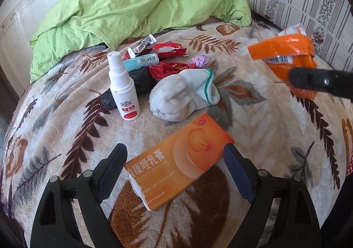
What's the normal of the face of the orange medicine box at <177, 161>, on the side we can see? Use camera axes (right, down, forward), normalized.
[0.08, -0.51, -0.86]
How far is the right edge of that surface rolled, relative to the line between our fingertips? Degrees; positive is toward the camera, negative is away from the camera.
-3
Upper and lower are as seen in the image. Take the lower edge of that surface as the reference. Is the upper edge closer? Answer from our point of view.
no
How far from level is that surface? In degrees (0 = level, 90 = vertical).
10 degrees
